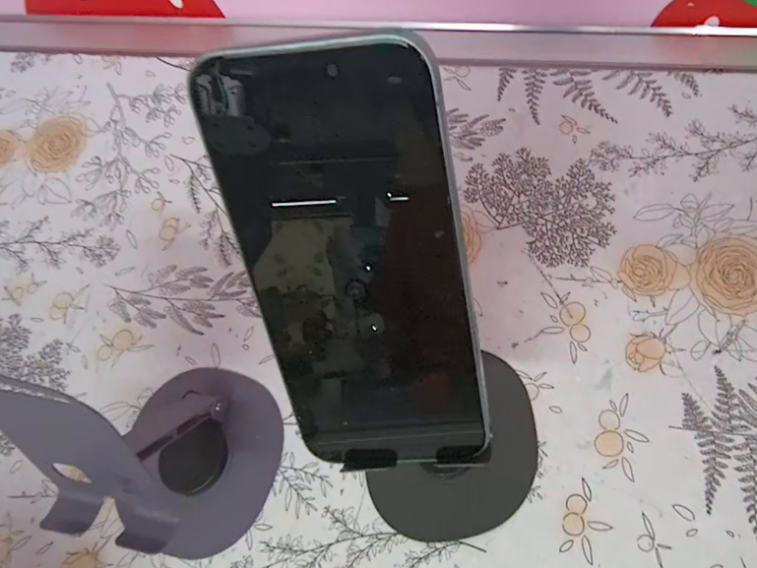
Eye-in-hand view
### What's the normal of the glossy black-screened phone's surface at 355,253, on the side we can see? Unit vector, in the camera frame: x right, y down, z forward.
(-0.21, 0.54, -0.81)

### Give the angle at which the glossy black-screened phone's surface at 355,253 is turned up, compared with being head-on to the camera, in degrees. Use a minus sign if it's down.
-32

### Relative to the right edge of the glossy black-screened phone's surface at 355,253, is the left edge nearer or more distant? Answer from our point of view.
more distant

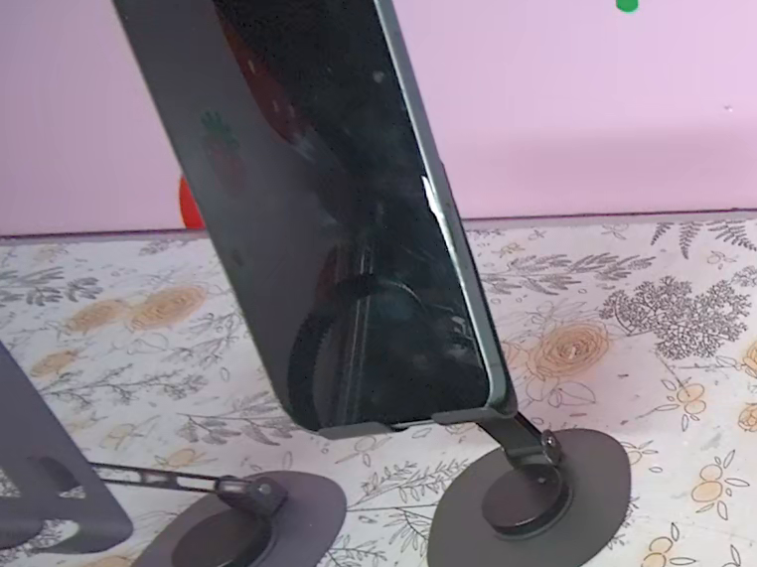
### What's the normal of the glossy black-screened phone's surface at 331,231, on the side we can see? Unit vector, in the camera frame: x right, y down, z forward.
(-0.57, 0.04, -0.82)

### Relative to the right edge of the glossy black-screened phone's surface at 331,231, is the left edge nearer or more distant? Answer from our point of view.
more distant

